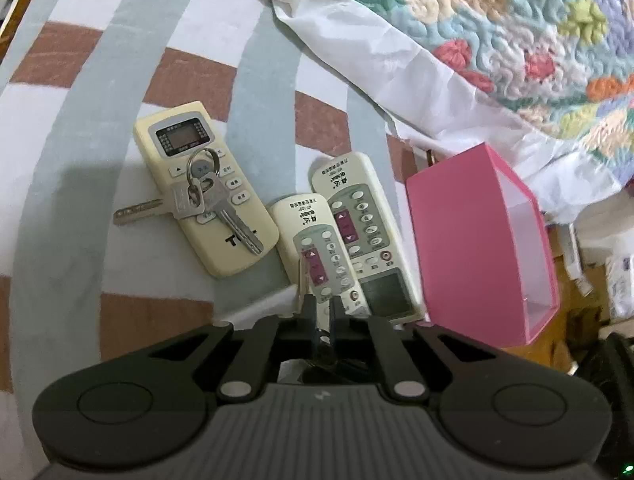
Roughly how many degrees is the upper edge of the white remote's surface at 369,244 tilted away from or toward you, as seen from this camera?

10° toward

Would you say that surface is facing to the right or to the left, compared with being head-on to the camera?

left

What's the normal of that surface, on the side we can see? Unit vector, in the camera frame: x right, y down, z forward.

[-0.47, 0.15, -0.87]

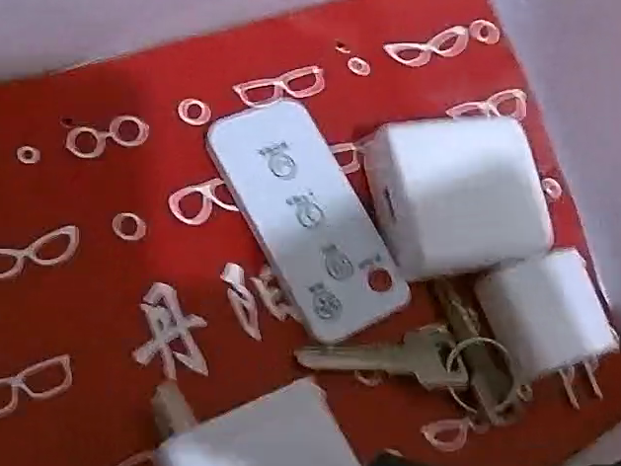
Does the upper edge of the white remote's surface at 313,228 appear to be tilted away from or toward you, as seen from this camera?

away

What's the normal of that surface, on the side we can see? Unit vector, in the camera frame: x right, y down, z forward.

[0.39, -0.34, -0.85]

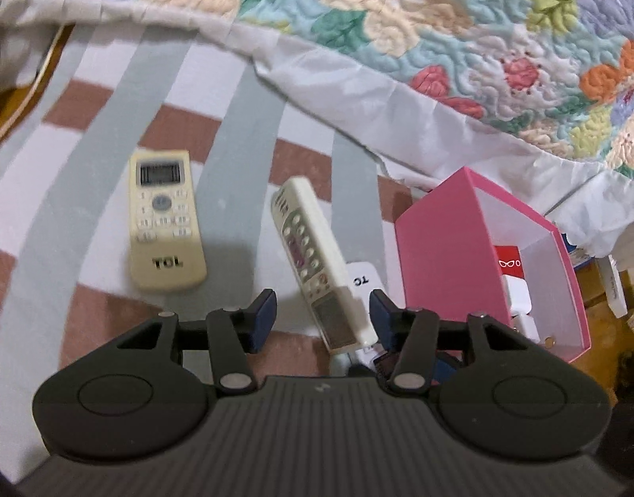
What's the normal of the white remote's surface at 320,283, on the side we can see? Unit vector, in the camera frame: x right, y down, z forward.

[-0.74, 0.12, -0.66]

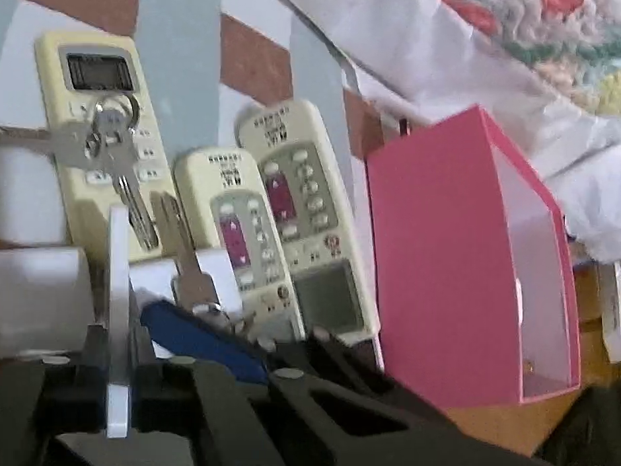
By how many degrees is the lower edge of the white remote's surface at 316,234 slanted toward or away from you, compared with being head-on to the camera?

2° away

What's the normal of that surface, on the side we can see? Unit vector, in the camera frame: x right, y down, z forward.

[-0.29, 0.02, -0.96]

